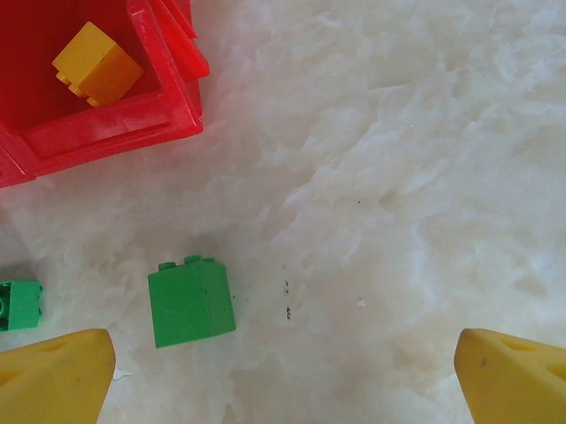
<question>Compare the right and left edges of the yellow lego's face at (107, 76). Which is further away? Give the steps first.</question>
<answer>Normal (right, down, forward): (0.70, 0.62, -0.34)
Result: The right edge</answer>
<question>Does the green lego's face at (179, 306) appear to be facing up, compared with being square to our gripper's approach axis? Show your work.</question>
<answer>Normal (right, down, forward): (-0.22, -0.22, -0.95)
Fingers: (0.00, -0.43, 0.91)
Result: Yes</answer>
